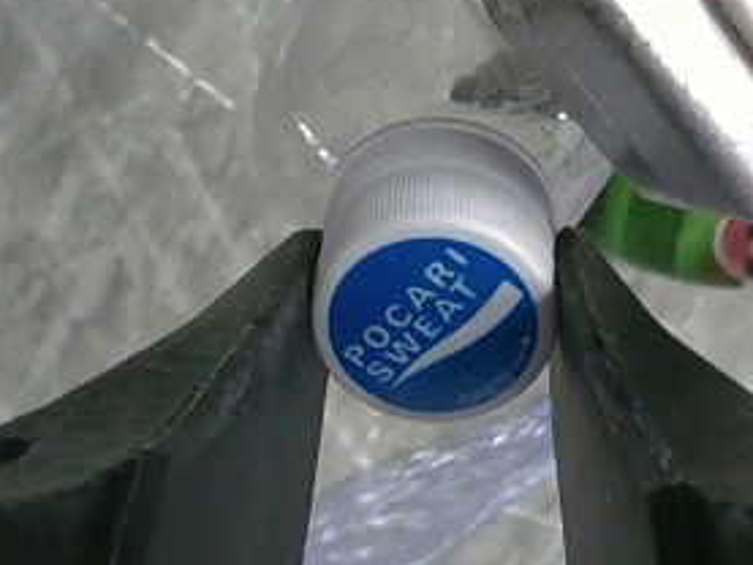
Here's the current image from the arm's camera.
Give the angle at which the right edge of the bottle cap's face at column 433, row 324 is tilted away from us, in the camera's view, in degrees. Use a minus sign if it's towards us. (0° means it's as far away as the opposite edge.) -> -1
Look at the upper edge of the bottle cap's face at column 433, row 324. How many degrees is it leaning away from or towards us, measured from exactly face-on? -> Towards by 30 degrees.
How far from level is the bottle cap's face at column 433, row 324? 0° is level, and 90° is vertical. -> 40 degrees.
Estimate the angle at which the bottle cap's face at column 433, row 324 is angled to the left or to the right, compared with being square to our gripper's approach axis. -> Right by 2 degrees.
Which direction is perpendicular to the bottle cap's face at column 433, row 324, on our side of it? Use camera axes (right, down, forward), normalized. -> x=-0.06, y=0.47, z=-0.88
